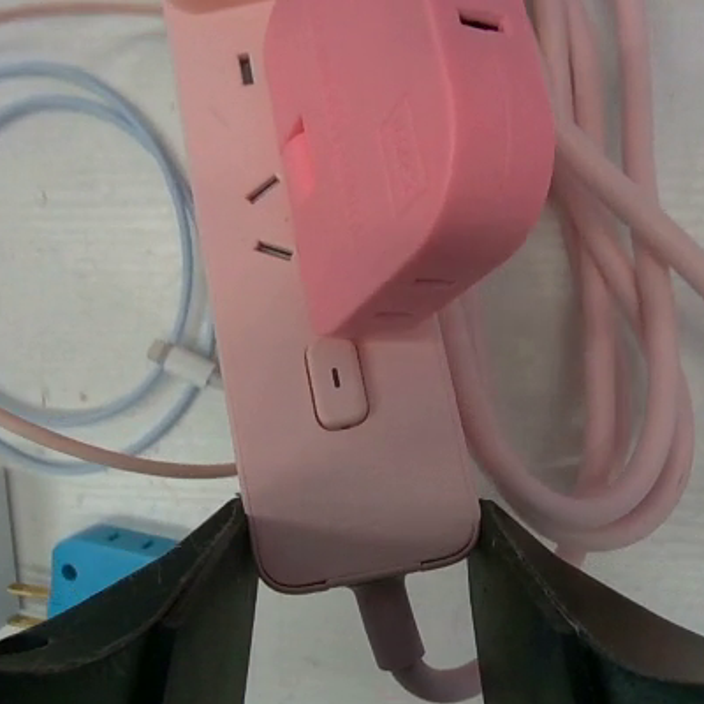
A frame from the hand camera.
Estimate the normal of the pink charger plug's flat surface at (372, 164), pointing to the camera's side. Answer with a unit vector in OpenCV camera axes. [-0.90, 0.12, -0.43]
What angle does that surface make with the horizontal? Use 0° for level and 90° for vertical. 50 degrees
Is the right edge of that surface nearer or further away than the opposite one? nearer
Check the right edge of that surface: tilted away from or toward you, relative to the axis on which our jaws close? toward
